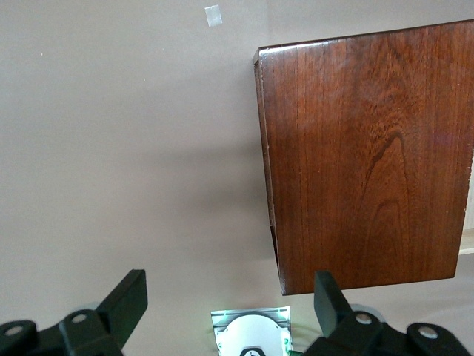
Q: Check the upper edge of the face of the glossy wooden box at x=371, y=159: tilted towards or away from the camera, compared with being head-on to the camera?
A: Towards.
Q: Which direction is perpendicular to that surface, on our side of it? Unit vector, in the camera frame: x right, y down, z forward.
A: x=0.00, y=0.33, z=-0.94
